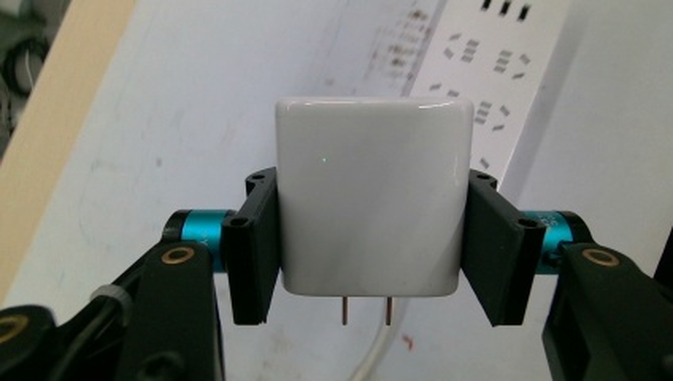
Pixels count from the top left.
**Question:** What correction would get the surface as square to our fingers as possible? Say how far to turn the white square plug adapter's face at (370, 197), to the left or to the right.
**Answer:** turn it 2° to the right

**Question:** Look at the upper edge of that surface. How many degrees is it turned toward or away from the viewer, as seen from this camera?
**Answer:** 16° toward the viewer

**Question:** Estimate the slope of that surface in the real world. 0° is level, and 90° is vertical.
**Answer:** 21°

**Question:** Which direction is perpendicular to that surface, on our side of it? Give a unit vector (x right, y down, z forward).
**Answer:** [-0.03, 0.25, -0.97]

